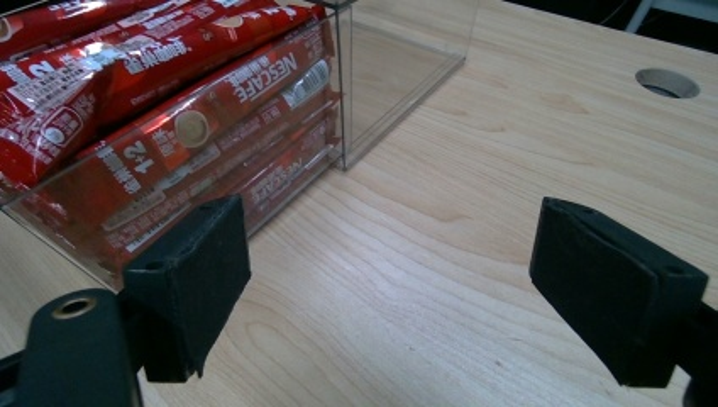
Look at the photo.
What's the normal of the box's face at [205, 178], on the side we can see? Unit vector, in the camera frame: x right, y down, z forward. (0.79, 0.46, -0.41)
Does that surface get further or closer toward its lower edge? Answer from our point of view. further
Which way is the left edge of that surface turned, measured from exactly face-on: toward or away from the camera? toward the camera
